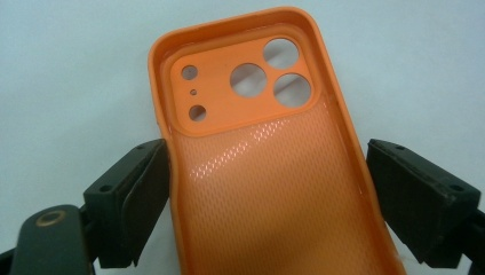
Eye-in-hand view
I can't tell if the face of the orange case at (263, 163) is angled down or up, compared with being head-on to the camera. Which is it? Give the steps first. Normal (right, down, forward): x=-0.06, y=-0.24, z=-0.97
Result: up
